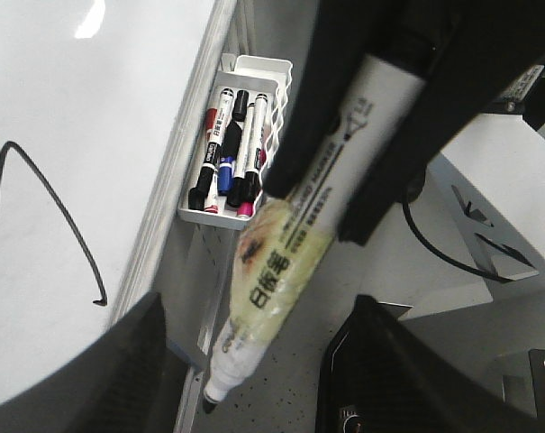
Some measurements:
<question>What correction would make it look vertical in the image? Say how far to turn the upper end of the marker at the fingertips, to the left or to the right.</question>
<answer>turn it 30 degrees to the left</answer>
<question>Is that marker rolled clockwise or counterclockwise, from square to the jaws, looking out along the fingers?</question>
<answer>clockwise</answer>
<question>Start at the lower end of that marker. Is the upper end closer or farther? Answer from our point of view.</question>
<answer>closer</answer>
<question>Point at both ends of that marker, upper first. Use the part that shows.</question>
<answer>(395, 65) and (201, 404)</answer>
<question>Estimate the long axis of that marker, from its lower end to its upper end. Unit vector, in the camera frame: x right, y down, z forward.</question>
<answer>x=0.42, y=-0.79, z=-0.45</answer>
